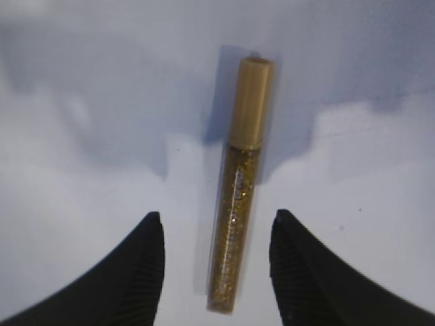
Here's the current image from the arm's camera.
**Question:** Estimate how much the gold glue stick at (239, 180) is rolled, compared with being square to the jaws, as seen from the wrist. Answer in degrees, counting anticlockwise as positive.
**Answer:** -5

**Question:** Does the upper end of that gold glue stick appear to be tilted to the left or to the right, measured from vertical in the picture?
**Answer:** Right

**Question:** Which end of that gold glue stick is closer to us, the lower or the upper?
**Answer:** Upper

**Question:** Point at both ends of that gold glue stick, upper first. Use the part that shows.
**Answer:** (257, 57) and (219, 312)

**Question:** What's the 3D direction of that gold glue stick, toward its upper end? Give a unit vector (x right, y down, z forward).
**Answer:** (0.10, -0.87, -0.47)

